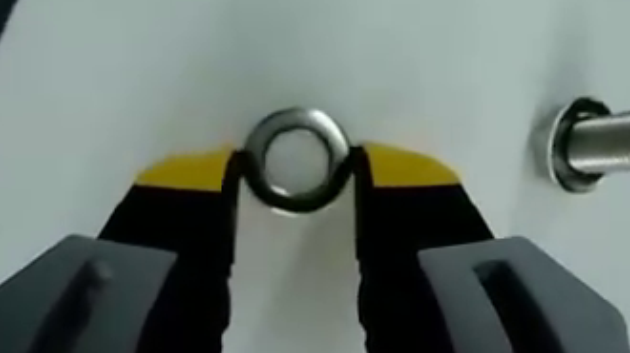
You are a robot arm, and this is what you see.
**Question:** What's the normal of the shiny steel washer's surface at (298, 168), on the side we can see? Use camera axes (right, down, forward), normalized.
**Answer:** x=0.05, y=0.08, z=-1.00

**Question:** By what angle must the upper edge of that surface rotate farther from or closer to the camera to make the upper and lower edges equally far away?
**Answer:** turn it 3 degrees farther from the camera

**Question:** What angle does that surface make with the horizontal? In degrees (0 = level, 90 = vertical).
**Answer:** 1 degree

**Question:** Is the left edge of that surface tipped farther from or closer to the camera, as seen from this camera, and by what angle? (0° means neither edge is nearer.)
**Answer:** 1 degree closer

